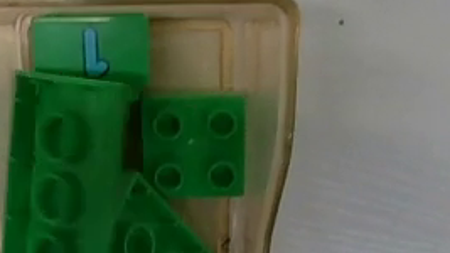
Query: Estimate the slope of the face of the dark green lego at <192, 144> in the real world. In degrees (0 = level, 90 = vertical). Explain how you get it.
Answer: Normal (right, down, forward): x=0.03, y=0.27, z=-0.96
Up: x=0.11, y=0.18, z=-0.98
Result: 7°
